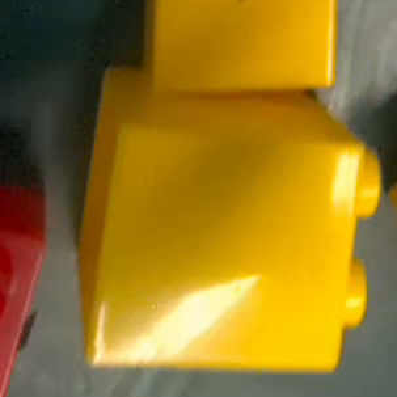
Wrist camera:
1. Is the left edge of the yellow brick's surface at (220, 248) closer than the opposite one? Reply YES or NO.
YES
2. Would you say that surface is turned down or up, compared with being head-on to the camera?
Down
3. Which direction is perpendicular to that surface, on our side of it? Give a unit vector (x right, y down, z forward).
[0.14, 0.36, -0.92]
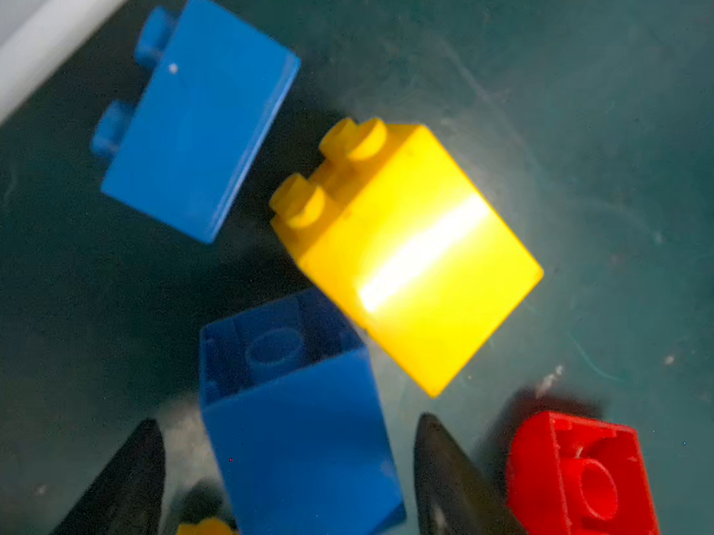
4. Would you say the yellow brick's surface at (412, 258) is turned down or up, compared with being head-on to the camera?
Down
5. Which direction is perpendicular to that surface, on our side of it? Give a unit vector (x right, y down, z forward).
[0.33, 0.29, -0.90]
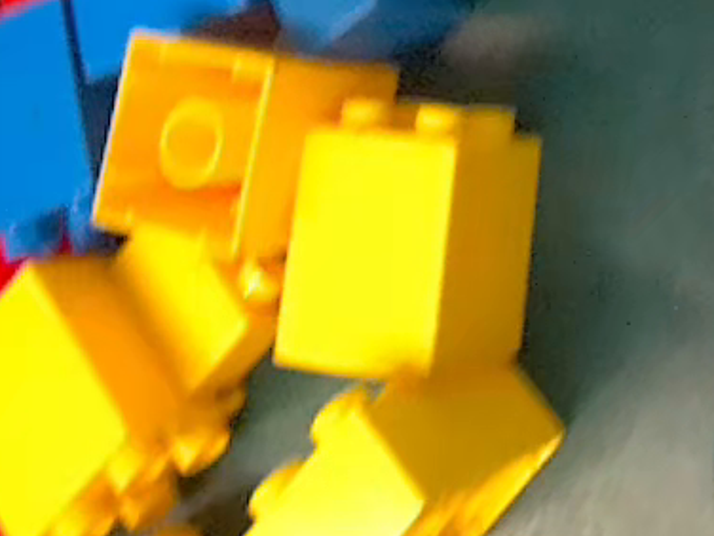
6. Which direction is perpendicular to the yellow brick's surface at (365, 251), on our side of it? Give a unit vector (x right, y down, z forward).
[-0.55, 0.07, -0.83]
